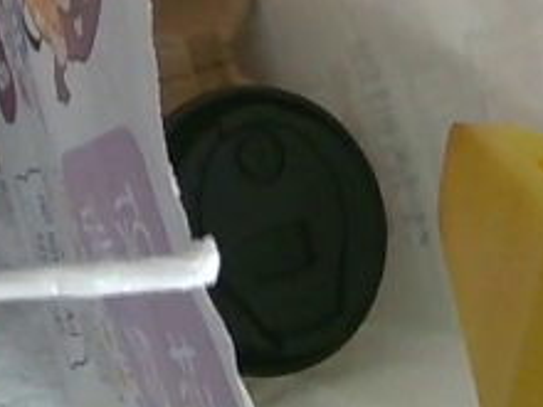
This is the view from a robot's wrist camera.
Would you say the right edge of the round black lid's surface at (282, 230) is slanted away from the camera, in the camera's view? Yep.
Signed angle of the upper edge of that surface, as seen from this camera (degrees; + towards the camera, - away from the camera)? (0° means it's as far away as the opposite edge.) 0
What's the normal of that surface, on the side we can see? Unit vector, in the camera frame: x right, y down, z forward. x=0.40, y=-0.03, z=-0.92
